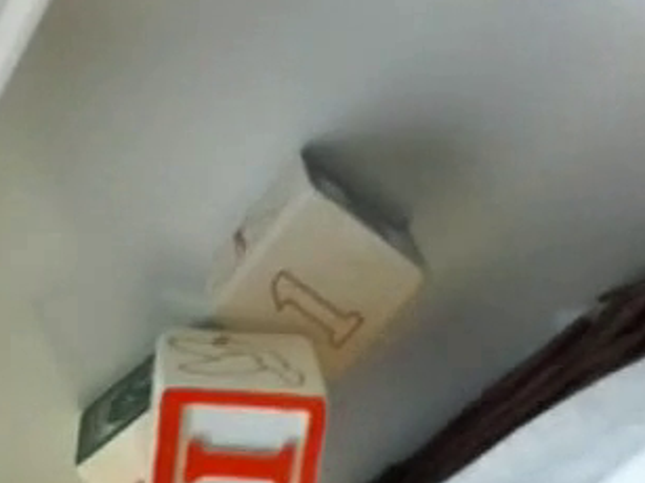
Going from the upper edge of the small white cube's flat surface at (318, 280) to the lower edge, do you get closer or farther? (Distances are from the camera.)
Farther

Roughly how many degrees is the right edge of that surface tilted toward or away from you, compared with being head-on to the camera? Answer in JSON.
{"direction": "away", "degrees": 5}

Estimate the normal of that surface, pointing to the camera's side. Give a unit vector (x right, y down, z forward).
x=0.08, y=0.25, z=-0.96

